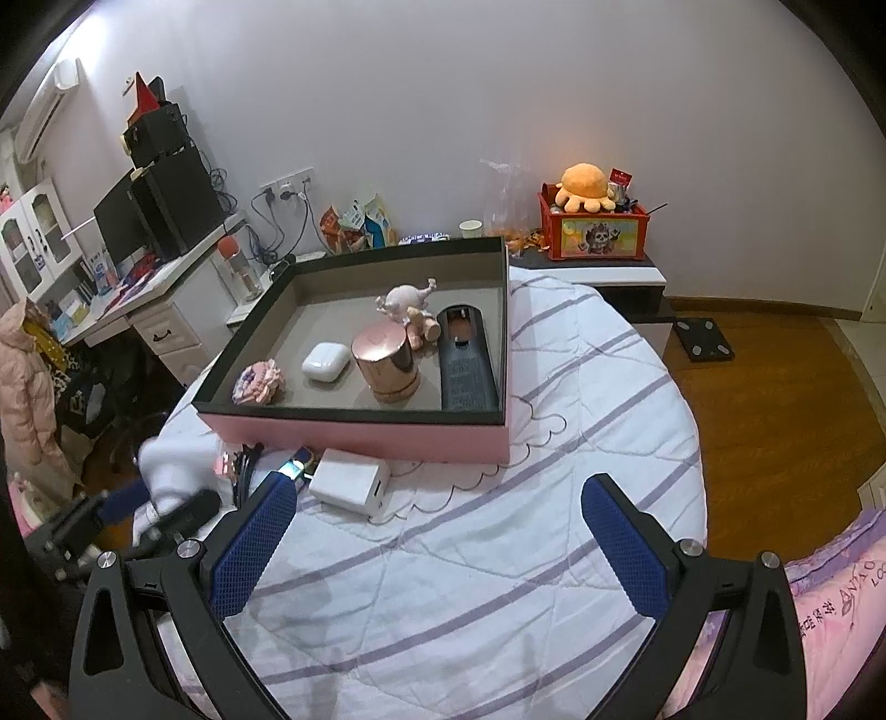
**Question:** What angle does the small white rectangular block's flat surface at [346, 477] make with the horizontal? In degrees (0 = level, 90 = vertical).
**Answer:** 1°.

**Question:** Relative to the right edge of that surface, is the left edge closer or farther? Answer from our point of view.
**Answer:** Farther.

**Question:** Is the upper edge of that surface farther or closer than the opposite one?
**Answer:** Farther.

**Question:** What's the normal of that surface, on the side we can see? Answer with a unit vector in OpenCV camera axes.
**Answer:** [-0.18, -0.68, -0.71]

